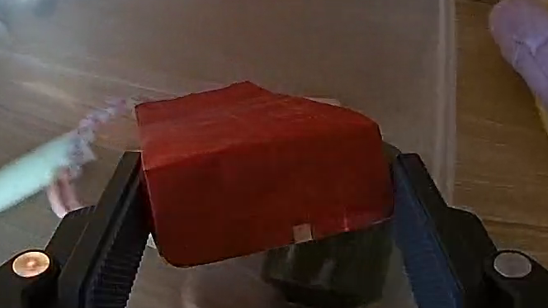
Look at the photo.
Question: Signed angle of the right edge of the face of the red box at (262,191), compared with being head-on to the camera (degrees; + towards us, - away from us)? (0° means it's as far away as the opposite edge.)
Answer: -8

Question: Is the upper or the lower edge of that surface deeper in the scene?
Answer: The lower edge

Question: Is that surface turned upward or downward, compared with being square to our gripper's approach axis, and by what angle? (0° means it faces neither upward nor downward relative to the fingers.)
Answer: 21 deg upward

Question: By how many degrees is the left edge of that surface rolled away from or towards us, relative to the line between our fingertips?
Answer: 8 deg towards us

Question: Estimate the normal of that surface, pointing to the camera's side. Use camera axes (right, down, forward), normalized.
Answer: (0.15, 0.12, -0.98)

